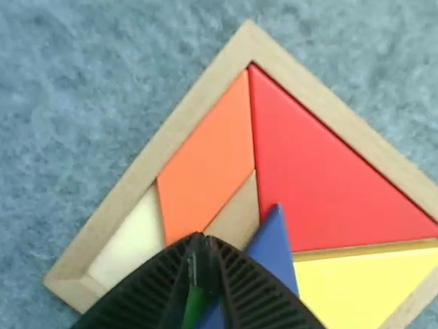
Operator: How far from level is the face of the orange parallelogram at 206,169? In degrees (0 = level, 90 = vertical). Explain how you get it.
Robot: Normal (right, down, forward): [-0.01, 0.09, -1.00]
Up: [-0.01, 0.10, -0.99]
Result: 1 degree
